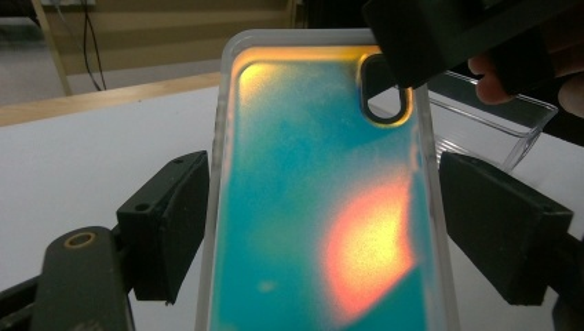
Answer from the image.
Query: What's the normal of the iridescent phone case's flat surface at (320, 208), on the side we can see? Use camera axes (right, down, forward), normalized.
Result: [0.00, -0.33, -0.94]
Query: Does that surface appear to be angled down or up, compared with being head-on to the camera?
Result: up
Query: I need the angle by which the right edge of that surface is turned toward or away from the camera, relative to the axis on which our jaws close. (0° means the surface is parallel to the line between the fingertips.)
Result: 0 degrees
